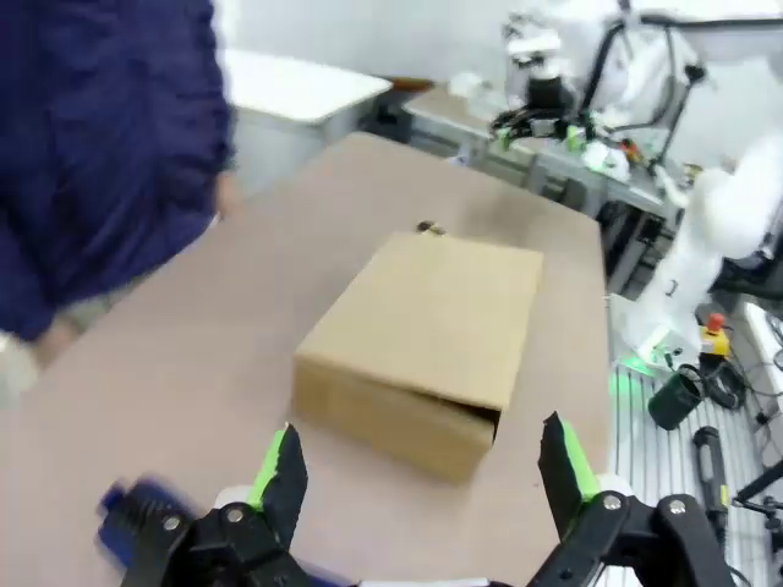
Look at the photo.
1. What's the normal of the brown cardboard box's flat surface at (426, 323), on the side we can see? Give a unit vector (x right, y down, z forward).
[-0.01, -0.80, -0.60]
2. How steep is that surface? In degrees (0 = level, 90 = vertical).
13°
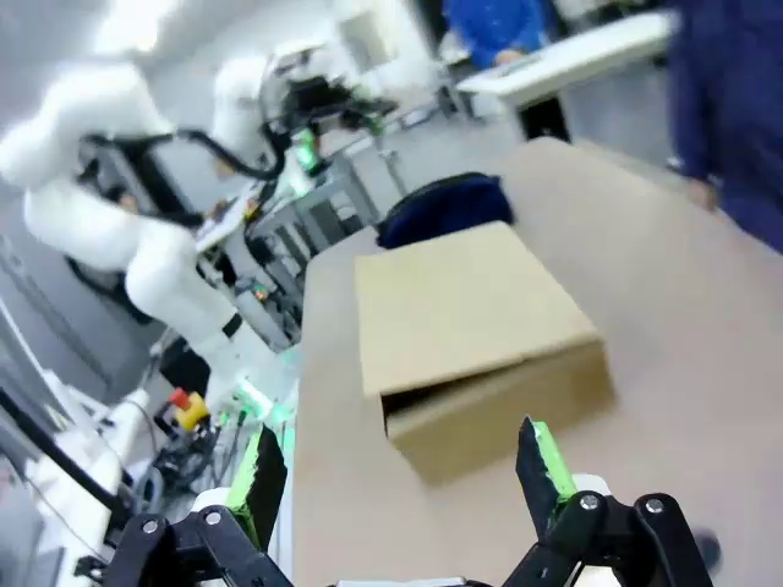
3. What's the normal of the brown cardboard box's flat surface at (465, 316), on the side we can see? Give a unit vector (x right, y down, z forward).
[-0.25, -0.84, -0.48]
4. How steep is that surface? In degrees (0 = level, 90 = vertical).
14°
